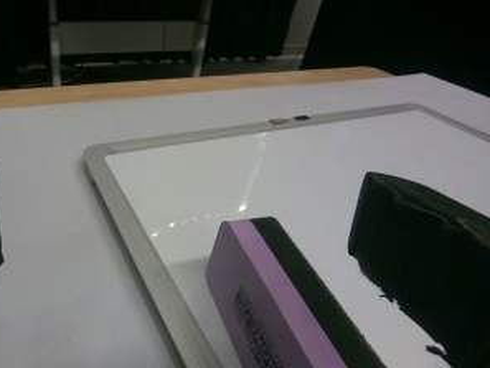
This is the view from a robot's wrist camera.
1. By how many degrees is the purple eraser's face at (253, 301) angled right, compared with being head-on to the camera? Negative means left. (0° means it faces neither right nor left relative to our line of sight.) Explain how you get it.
Normal (right, down, forward): [-0.86, 0.08, -0.50]
Result: -61
